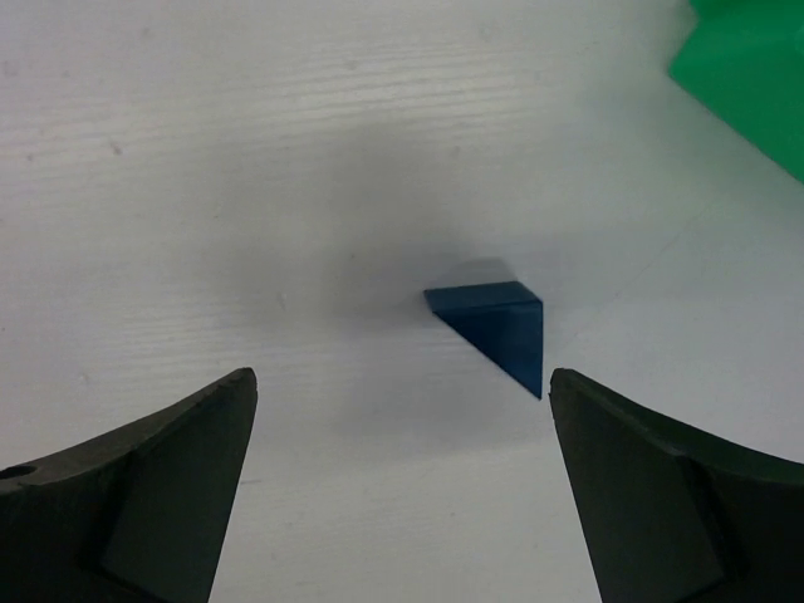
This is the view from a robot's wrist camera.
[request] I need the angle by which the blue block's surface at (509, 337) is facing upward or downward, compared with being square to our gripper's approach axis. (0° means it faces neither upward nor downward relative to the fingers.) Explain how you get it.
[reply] Normal (right, down, forward): x=0.09, y=0.45, z=-0.89
Fingers: x=0.01, y=-0.76, z=0.65
Result: upward by 22°
